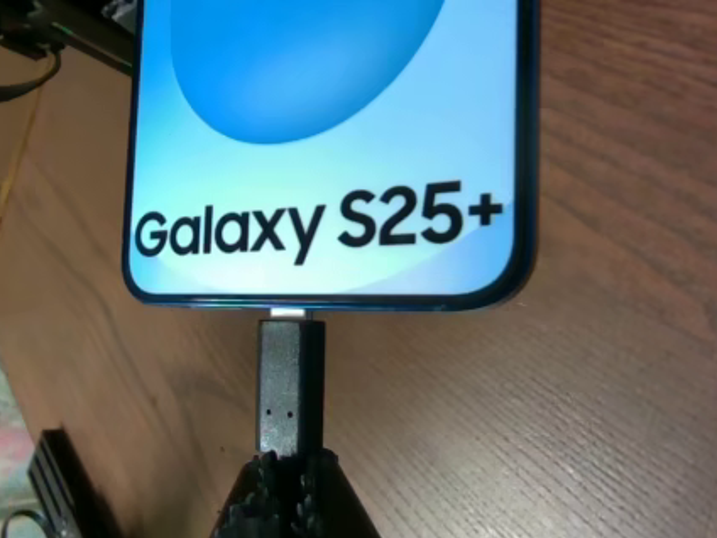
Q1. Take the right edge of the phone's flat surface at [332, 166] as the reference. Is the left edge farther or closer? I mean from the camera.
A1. farther

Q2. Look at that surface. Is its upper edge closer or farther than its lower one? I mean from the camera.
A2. farther

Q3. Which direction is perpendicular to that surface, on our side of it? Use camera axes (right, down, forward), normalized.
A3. x=-0.31, y=-0.09, z=-0.95

